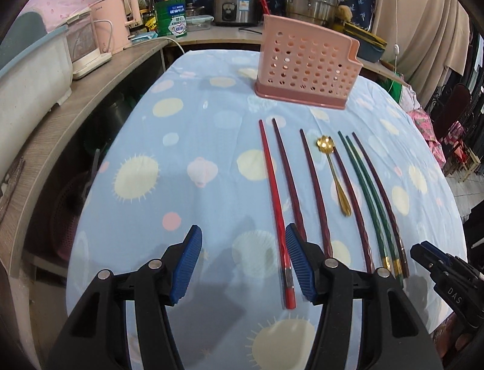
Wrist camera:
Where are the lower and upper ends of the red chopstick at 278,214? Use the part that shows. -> 291,309 and 259,120
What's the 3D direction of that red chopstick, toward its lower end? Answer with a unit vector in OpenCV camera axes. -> [0.07, 0.85, -0.53]
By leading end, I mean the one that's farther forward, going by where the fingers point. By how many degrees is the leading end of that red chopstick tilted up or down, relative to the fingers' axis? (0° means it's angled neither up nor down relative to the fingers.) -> up by 41 deg
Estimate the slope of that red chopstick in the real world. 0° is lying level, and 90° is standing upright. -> 0 deg
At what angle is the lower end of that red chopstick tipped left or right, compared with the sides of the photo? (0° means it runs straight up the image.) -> right by 9 deg
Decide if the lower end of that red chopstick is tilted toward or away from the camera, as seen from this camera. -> toward
